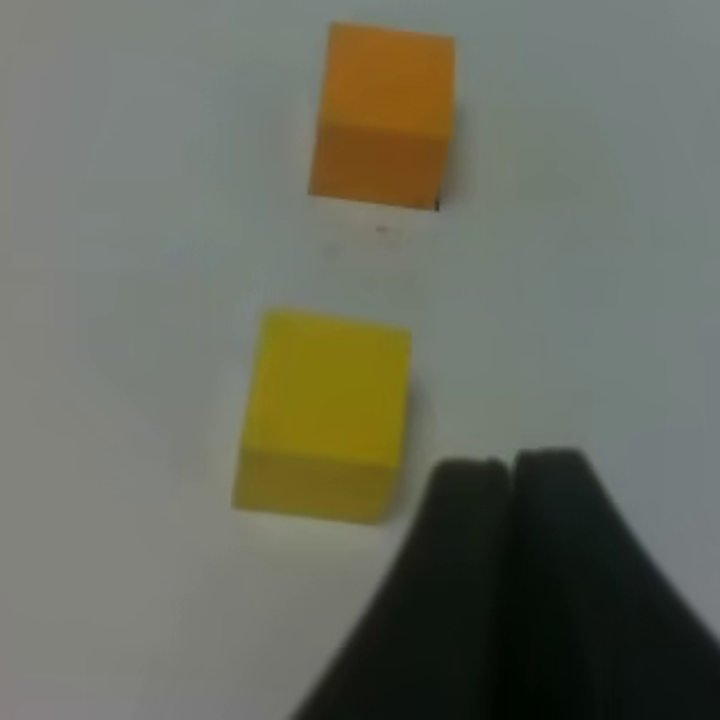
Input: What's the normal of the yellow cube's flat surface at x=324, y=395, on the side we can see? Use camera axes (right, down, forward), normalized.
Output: [0.18, -0.39, -0.90]
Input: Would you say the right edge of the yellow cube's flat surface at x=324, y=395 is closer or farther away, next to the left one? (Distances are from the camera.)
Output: farther away
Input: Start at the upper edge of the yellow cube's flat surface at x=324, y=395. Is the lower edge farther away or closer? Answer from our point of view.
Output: closer
